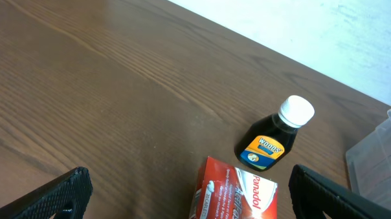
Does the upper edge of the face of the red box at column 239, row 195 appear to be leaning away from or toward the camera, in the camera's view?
Away
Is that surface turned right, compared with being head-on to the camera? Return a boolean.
True
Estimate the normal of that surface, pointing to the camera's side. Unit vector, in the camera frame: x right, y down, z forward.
(0.30, -0.66, -0.69)
